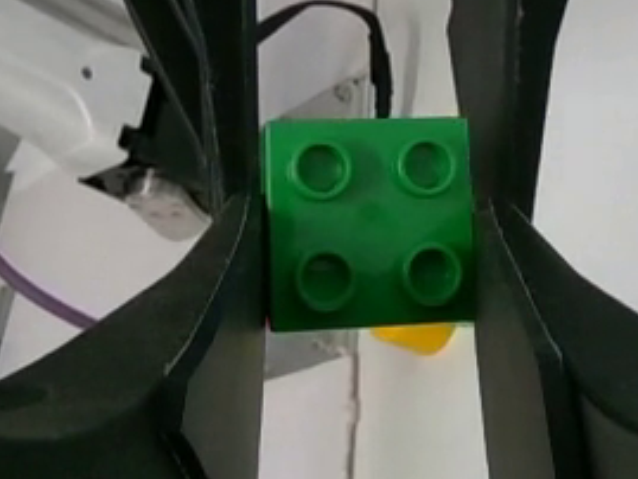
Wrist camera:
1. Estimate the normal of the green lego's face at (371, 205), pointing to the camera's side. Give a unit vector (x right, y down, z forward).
[0.05, -0.13, -0.99]
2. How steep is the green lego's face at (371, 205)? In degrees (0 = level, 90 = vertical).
55°
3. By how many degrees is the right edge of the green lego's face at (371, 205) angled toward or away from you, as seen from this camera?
6° away
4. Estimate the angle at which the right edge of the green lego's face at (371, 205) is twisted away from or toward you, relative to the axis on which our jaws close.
7° away
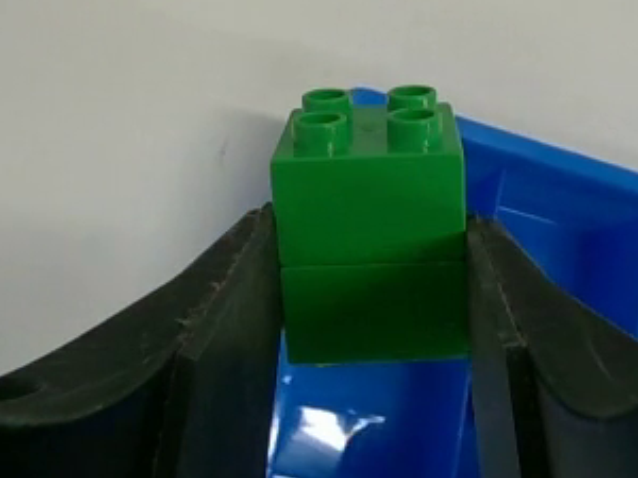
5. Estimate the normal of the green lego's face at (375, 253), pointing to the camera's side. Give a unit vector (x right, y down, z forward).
[-0.07, 0.38, -0.92]
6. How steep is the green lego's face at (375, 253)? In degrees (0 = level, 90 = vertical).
37°
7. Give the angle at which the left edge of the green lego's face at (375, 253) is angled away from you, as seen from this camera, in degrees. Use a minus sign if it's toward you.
0
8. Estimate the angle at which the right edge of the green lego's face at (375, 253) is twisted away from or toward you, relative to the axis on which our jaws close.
2° away
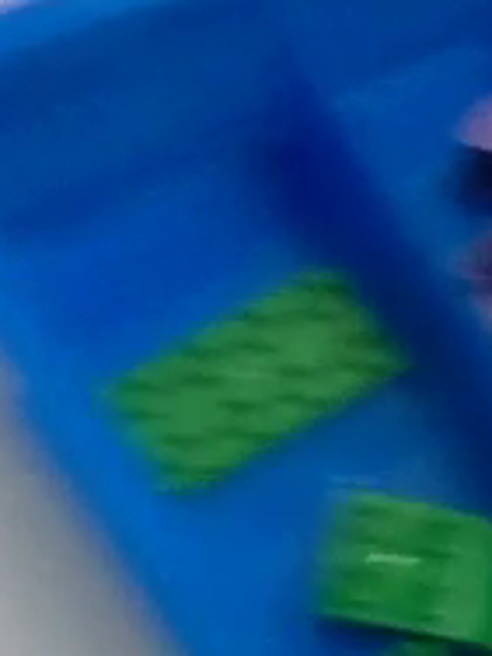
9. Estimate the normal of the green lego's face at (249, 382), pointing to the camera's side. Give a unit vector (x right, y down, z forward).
[-0.14, -0.39, -0.91]
